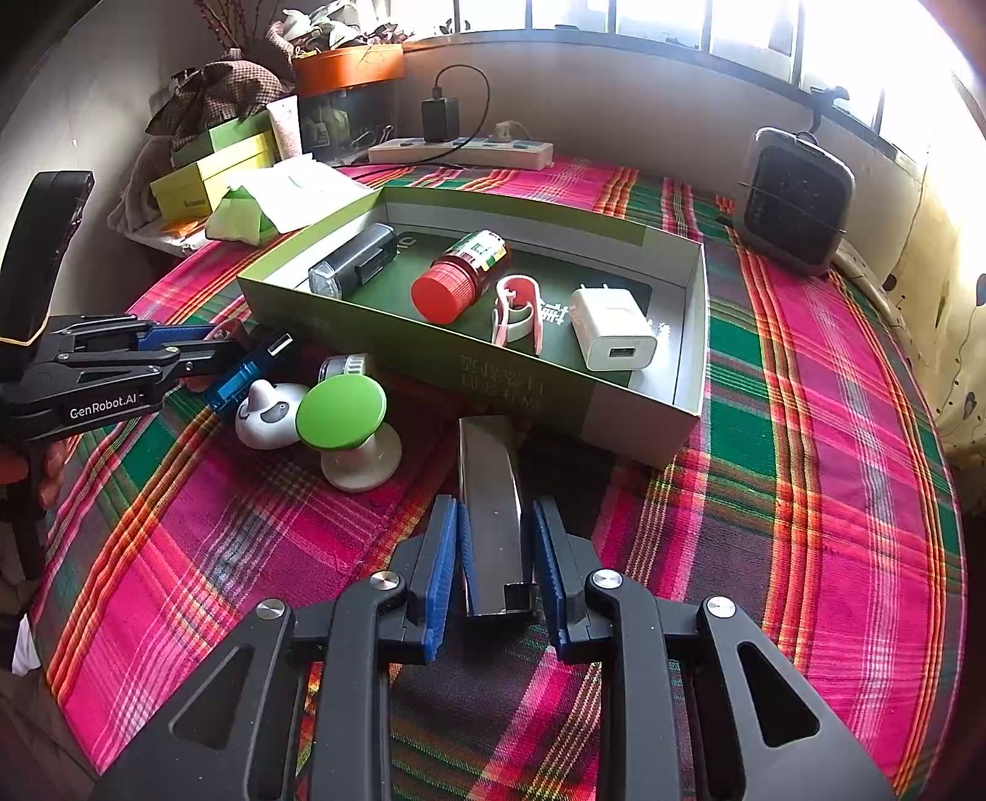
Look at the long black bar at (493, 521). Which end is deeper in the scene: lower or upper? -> upper
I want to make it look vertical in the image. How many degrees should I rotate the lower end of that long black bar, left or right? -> turn it 7° left
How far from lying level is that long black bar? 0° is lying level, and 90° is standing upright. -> 8°
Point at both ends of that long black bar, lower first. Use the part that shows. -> (505, 626) and (481, 416)
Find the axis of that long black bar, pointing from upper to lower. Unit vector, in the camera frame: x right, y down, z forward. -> [0.10, 0.66, -0.75]
